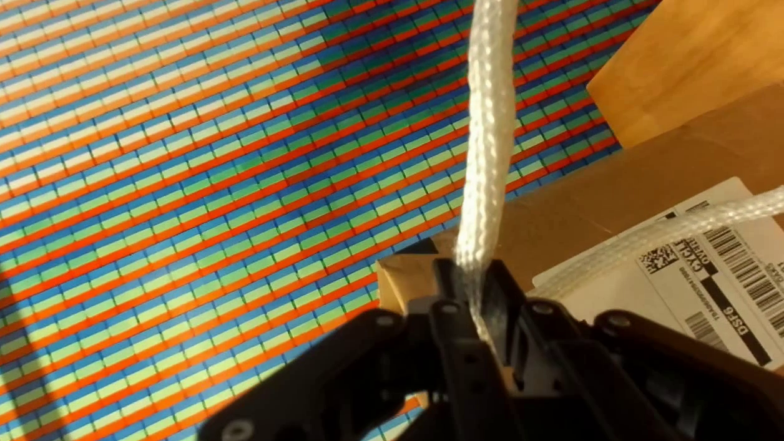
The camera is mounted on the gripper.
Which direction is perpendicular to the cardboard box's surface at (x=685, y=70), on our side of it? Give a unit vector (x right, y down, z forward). x=-0.90, y=0.41, z=-0.14
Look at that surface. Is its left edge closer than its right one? No
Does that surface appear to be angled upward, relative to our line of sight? No
